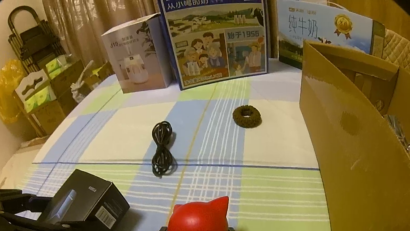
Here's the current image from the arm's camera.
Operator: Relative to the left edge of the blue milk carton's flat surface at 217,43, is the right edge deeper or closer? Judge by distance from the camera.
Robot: Deeper
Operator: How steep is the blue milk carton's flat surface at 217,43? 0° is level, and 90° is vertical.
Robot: 89 degrees
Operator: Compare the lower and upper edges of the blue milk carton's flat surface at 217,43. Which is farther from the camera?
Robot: Lower
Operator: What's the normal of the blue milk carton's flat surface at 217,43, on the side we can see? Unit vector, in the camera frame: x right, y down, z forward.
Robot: [0.25, 0.49, -0.84]
